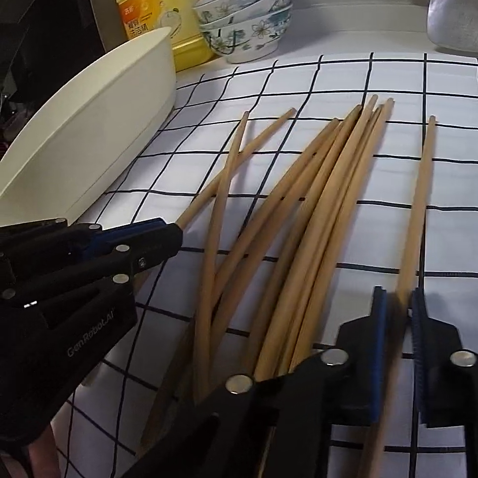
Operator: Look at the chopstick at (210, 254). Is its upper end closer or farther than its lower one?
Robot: Farther
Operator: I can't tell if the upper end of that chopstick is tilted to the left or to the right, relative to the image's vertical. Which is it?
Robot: Right
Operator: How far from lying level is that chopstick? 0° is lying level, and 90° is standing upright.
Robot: 2 degrees
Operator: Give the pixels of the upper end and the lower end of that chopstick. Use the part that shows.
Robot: (247, 110) and (202, 401)
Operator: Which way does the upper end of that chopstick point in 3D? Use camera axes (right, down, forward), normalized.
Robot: [0.10, -0.79, 0.60]
